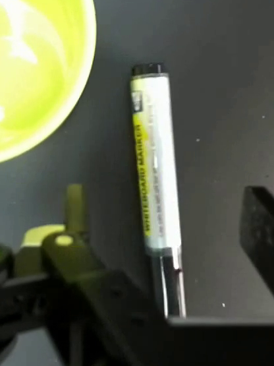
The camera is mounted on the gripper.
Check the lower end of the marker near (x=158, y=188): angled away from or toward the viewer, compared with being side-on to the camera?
away
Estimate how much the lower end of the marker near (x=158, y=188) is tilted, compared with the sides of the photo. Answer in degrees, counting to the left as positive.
-6
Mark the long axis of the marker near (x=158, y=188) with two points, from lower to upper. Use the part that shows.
(x=170, y=317) and (x=145, y=64)
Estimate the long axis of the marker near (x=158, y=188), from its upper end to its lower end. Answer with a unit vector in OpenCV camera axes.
[0.10, 0.98, 0.20]
